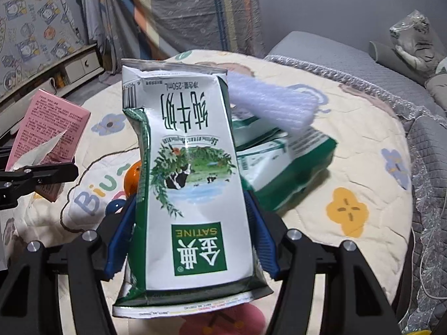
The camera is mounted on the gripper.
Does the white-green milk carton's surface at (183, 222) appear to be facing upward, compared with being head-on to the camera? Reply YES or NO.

YES

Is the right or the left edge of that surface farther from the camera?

right

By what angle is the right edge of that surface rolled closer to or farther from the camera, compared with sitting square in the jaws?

farther by 11 degrees

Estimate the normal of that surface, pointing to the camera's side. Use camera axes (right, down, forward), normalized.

[0.32, -0.42, -0.85]

